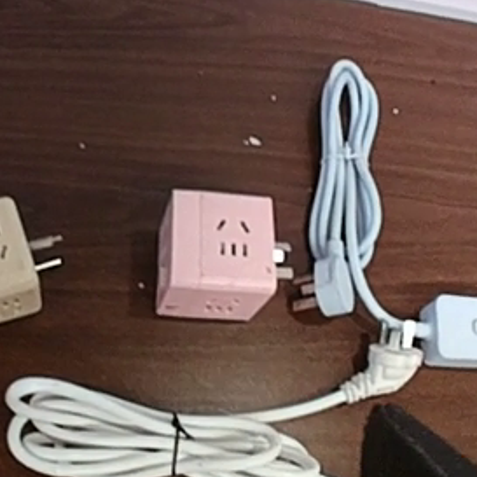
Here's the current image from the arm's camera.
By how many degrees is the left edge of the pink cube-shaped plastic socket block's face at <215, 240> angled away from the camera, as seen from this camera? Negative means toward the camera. -14
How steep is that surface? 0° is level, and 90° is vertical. 1 degree
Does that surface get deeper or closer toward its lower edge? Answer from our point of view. Closer
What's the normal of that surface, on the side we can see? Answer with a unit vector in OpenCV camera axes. (0.25, -0.41, -0.88)
